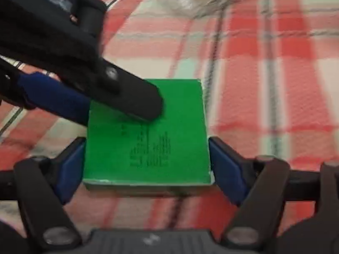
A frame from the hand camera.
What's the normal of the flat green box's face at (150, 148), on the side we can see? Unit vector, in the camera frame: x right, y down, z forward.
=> (0.08, -0.41, -0.91)
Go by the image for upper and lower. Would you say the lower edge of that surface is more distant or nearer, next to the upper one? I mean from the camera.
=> Nearer.
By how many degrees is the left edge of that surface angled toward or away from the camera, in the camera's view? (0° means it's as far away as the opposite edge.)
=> Toward by 2 deg.
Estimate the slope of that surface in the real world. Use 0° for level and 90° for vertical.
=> 25 deg.
